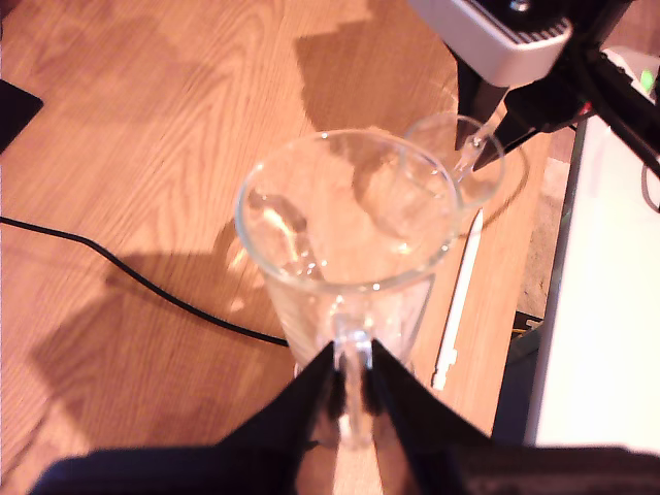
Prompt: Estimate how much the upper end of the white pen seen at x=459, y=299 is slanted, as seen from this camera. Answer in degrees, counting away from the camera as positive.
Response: 20

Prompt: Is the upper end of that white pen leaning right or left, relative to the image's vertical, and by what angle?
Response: Right by 13 degrees

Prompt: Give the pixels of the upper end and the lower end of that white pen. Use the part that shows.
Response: x=480, y=209 and x=437, y=389

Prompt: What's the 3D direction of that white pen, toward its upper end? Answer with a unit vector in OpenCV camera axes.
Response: (0.32, -0.88, 0.36)

